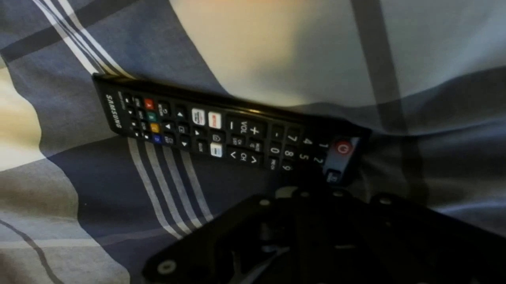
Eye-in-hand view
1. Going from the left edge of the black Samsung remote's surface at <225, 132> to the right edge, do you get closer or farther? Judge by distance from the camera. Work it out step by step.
Normal (right, down, forward): [-0.38, 0.44, -0.81]
Result: closer
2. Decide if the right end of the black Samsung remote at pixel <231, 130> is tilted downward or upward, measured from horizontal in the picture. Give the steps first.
Ends: right <362, 160>; left <88, 97>
Result: downward
